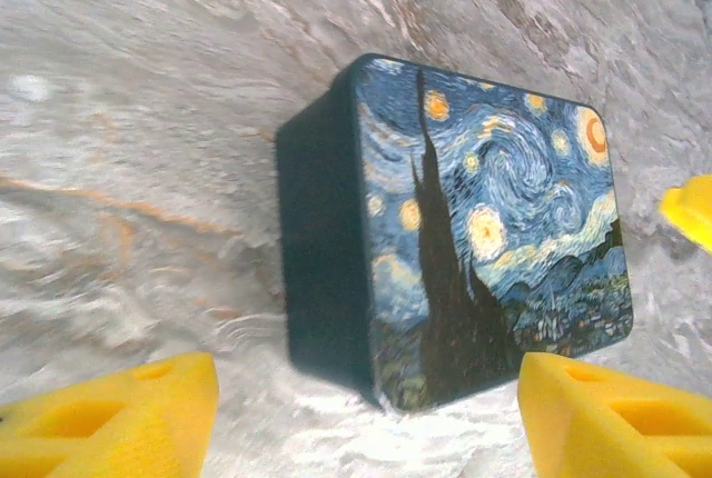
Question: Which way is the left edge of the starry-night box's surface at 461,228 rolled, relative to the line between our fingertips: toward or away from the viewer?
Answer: Toward.

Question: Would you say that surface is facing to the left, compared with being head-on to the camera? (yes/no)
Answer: No.

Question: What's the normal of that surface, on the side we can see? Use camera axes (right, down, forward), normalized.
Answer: [0.55, -0.09, -0.83]

